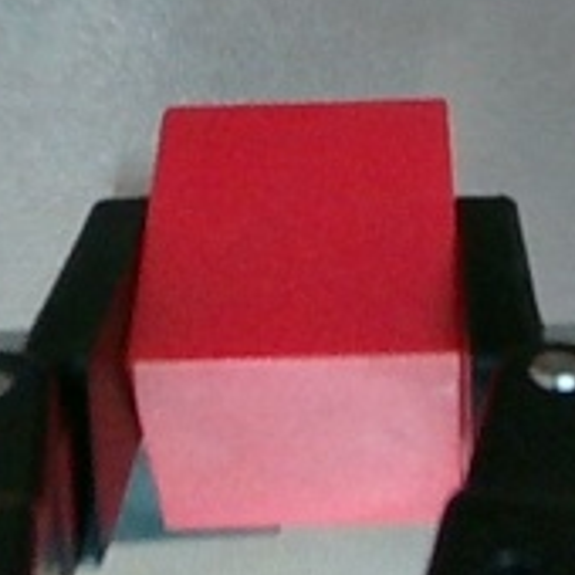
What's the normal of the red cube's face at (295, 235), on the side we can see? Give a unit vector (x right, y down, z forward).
(-0.08, -0.60, -0.80)

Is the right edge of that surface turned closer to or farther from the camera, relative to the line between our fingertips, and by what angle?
closer by 1 degree

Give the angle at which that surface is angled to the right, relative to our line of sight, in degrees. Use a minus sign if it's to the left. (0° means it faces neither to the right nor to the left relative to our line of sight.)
-6

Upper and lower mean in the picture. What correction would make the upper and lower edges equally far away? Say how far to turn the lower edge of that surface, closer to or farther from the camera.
turn it farther from the camera by 39 degrees

